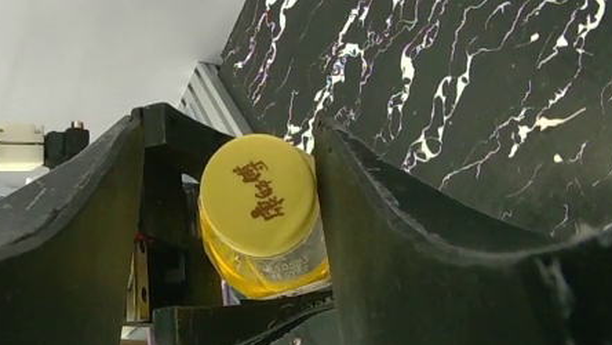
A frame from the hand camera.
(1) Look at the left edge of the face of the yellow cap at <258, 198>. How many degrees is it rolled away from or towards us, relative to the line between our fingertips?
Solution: Away by 4°
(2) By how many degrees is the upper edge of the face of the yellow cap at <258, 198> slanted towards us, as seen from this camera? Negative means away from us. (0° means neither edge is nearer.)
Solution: -12
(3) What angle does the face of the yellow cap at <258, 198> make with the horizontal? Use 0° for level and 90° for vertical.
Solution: 54°
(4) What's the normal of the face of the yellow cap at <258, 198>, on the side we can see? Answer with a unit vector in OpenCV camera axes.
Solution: (0.05, -0.25, -0.97)
